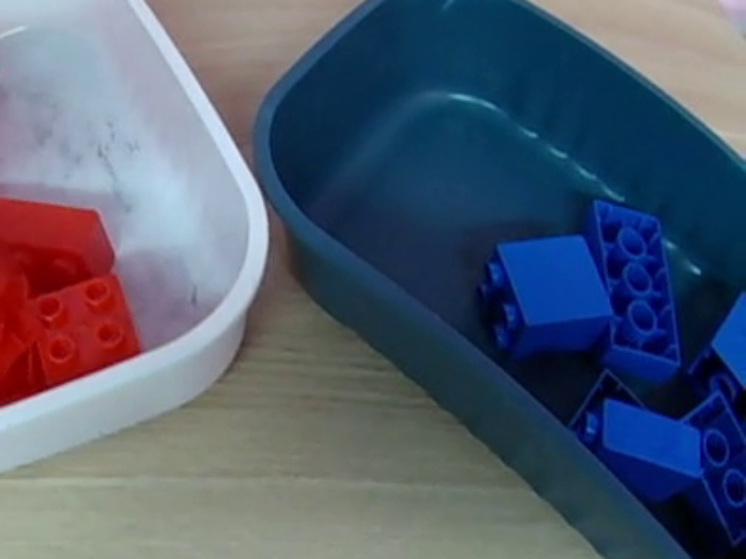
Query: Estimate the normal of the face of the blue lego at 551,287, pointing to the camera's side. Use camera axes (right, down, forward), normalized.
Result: (0.07, -0.49, -0.87)
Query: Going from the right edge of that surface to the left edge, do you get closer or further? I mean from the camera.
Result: Closer
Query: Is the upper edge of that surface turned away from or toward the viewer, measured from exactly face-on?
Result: Away
